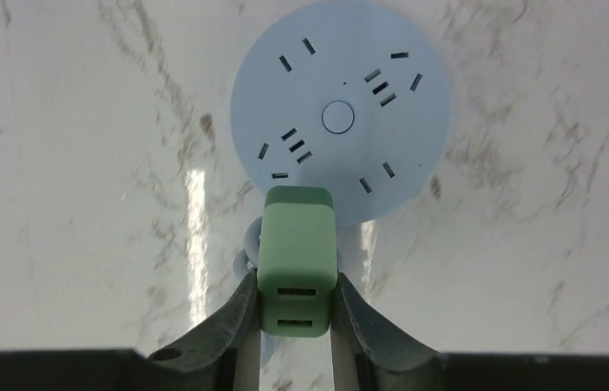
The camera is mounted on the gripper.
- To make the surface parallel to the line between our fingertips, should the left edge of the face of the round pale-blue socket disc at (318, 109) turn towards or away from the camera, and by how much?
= turn it 4 deg towards the camera
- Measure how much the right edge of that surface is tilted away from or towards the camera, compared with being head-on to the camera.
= 2 deg towards
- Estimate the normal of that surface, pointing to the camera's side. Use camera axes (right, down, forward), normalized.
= [-0.07, 0.11, -0.99]
